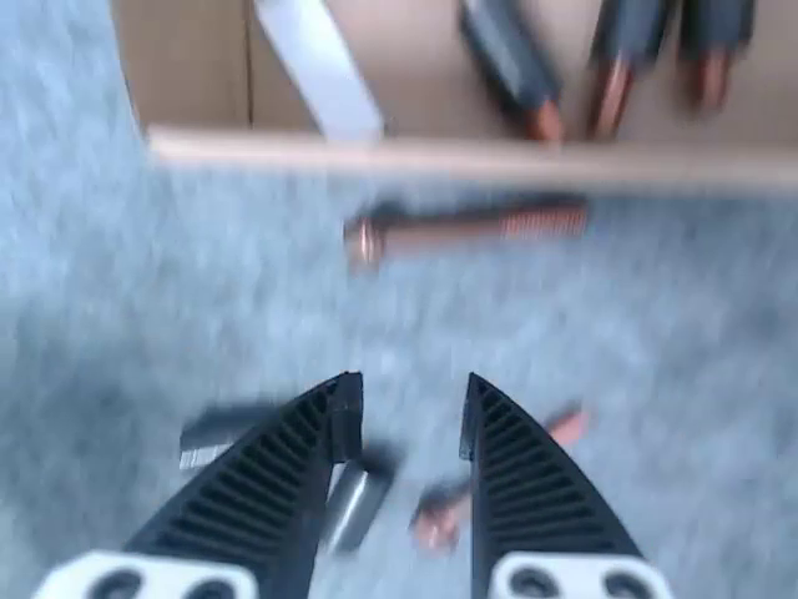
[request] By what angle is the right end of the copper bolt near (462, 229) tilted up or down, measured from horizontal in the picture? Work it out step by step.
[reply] Ends: right (585, 215); left (344, 243)
Result: up by 7°
